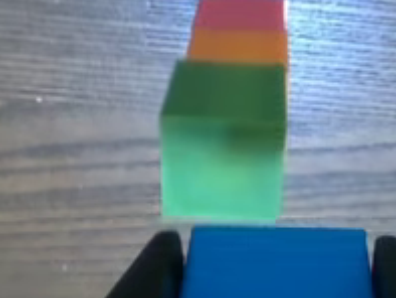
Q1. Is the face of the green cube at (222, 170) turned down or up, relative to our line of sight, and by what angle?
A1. Down by 27°

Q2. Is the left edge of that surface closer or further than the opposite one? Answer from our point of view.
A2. Further

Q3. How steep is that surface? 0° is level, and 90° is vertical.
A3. 8°

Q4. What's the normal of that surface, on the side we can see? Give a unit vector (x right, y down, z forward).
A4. (-0.16, 0.43, -0.89)

